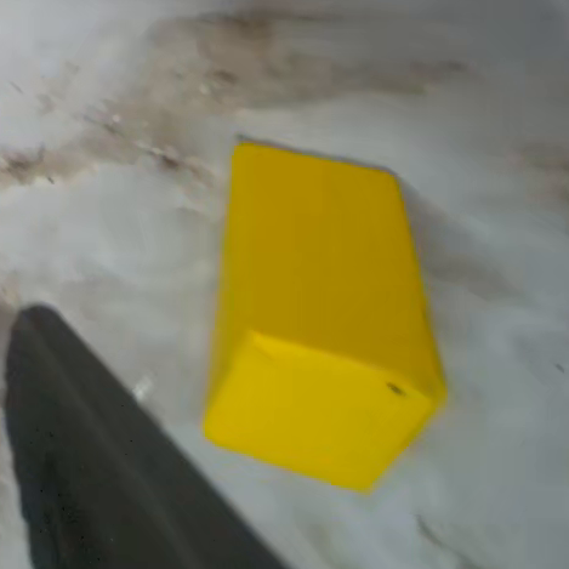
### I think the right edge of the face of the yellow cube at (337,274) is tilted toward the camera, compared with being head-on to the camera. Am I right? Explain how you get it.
Normal (right, down, forward): [0.28, -0.50, -0.82]
Result: No.

